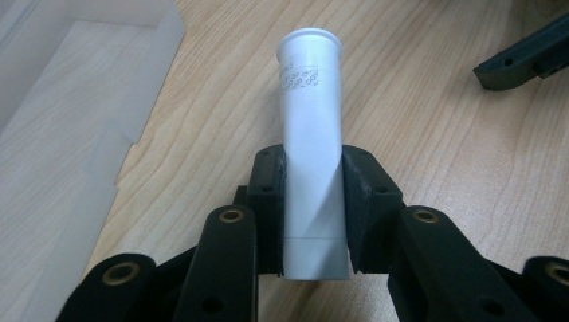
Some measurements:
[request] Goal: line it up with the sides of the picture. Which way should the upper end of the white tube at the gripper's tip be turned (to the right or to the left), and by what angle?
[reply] turn it 1 degree to the right
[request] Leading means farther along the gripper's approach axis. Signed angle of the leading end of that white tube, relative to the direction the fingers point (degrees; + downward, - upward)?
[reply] -60
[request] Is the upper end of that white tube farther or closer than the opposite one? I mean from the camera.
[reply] farther
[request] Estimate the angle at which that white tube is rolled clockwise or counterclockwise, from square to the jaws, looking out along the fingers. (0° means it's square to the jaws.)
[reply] 0 degrees
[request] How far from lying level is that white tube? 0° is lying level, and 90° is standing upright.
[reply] 11 degrees
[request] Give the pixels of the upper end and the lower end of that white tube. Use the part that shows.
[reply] x=309, y=28 and x=315, y=279
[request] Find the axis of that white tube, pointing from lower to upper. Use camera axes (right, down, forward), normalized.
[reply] (0.00, -0.98, 0.22)
